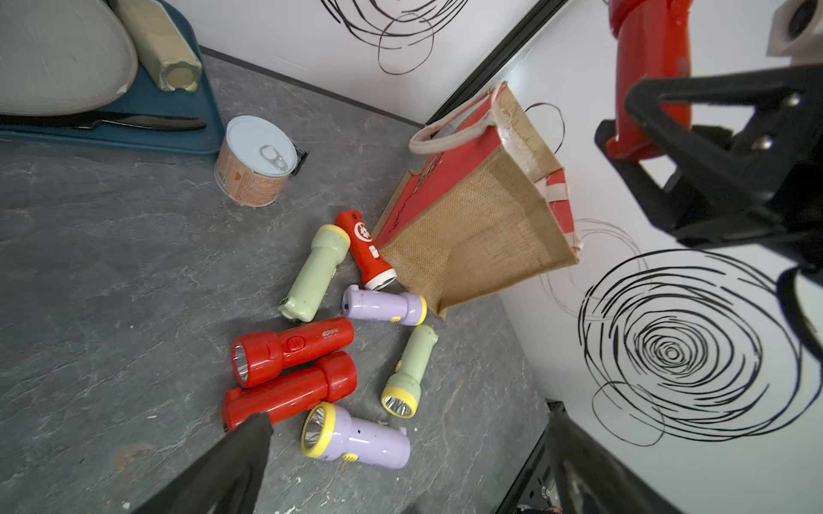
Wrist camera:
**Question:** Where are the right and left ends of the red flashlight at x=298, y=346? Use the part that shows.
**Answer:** x=353, y=326 and x=233, y=369

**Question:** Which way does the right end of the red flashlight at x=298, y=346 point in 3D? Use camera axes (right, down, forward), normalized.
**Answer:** (0.62, -0.09, 0.78)

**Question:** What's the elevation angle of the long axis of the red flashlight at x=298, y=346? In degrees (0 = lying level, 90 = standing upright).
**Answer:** 3°

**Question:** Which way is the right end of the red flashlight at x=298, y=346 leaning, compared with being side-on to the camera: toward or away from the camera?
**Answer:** away

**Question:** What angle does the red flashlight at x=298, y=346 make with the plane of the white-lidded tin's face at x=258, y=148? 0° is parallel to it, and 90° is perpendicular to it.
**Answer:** 3°

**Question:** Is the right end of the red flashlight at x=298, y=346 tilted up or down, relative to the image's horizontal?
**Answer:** up

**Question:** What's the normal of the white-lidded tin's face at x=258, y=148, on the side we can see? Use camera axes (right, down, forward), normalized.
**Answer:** (0.67, -0.37, -0.64)

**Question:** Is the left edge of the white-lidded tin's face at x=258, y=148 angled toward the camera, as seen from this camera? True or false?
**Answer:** true

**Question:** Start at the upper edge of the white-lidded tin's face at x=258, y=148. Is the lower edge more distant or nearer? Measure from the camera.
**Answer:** nearer

